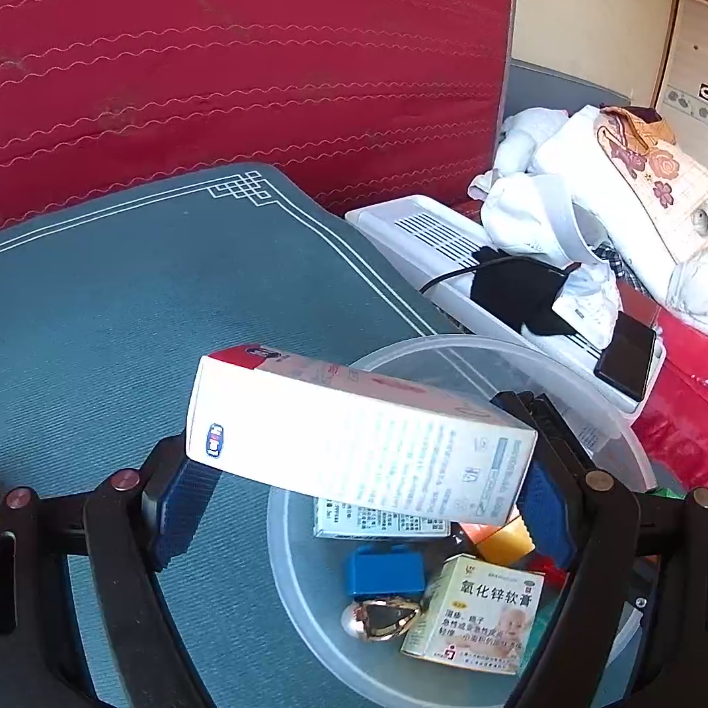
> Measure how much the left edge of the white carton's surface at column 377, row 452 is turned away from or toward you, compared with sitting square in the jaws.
1° away from me
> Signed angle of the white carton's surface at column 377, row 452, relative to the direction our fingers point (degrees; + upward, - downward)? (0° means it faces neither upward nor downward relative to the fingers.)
20
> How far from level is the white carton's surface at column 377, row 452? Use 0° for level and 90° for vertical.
46°
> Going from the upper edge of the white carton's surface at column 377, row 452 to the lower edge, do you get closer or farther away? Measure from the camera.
farther away
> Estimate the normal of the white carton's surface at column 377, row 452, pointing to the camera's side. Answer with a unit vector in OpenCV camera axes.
[-0.01, 0.07, -1.00]
